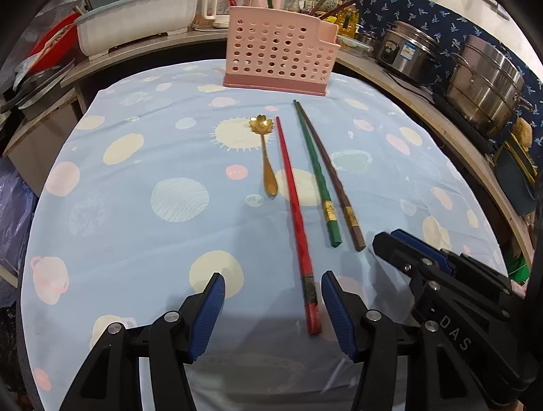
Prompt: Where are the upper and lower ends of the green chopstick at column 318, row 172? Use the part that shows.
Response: column 294, row 99 and column 337, row 246

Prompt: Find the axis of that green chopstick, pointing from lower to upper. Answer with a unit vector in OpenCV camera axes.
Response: [-0.05, -0.79, 0.61]

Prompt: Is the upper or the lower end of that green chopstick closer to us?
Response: lower

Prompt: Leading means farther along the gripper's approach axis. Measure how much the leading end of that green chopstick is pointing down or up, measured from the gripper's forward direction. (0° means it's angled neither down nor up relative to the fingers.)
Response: up by 41 degrees

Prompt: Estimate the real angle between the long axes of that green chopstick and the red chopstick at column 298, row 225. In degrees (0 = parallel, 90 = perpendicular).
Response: 2 degrees

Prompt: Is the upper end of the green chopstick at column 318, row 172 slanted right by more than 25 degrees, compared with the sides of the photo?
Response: no

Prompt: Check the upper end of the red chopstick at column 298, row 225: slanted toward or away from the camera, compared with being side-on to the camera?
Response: away

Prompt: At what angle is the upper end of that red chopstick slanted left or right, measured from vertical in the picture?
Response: left by 10 degrees

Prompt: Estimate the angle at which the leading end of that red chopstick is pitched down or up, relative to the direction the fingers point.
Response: up by 42 degrees

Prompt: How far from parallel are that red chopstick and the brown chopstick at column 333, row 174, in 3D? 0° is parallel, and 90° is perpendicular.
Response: 3 degrees

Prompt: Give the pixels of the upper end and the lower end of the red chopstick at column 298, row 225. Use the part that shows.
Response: column 277, row 116 and column 315, row 334

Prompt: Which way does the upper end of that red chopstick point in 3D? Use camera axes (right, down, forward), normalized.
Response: [-0.08, -0.79, 0.60]

